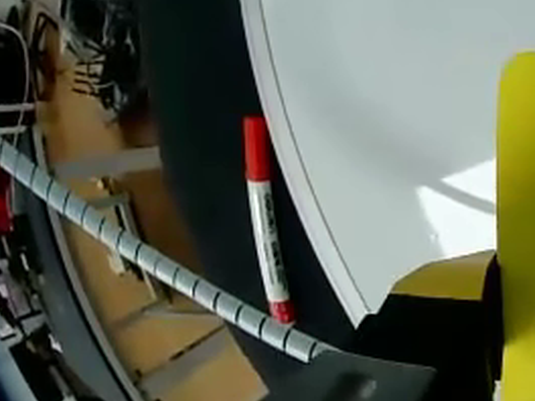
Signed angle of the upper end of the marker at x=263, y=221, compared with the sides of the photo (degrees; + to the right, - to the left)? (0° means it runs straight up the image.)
-8

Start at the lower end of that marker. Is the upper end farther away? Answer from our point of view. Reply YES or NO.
NO

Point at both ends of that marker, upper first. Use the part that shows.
x=254, y=118 and x=285, y=323

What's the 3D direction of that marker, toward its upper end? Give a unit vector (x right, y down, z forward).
(-0.08, -0.96, -0.27)

